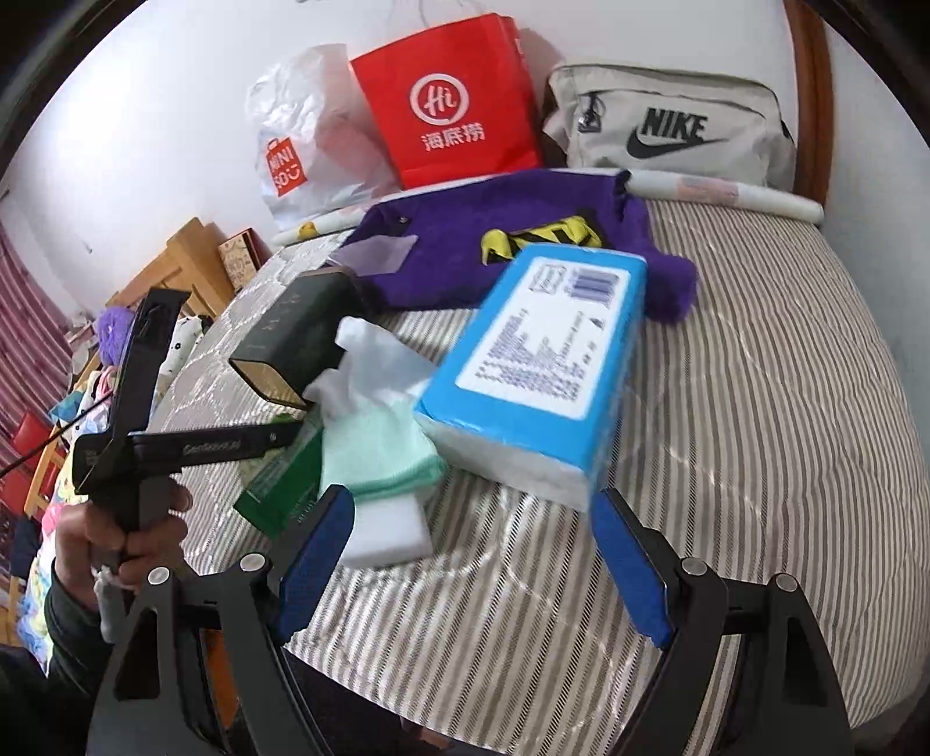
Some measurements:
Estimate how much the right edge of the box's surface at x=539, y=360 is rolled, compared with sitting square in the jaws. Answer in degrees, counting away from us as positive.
-15

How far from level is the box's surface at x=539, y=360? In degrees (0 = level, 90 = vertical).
0 degrees

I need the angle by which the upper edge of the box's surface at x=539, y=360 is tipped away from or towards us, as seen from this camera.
41 degrees away from us

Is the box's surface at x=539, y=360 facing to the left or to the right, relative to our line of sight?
to the left

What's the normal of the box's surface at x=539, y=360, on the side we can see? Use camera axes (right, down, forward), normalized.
(-0.26, -0.62, -0.74)

